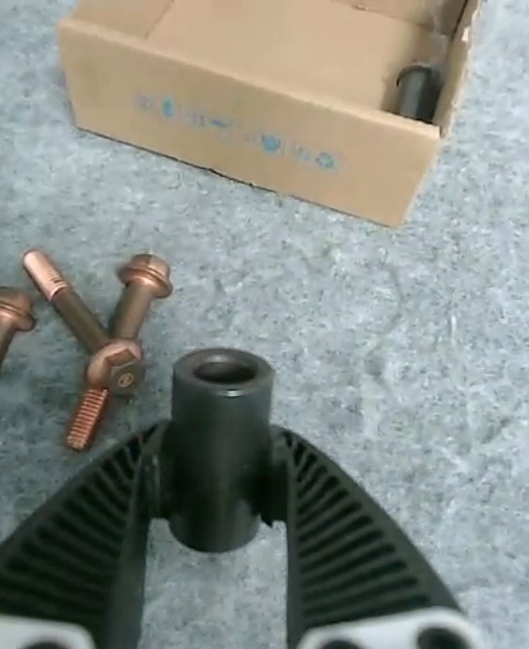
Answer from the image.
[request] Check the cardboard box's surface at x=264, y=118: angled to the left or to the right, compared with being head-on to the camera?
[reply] left
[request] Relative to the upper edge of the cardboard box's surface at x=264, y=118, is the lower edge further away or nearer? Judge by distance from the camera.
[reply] further away
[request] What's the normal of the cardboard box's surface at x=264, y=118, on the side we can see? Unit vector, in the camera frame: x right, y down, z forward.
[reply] [-0.33, 0.79, -0.52]
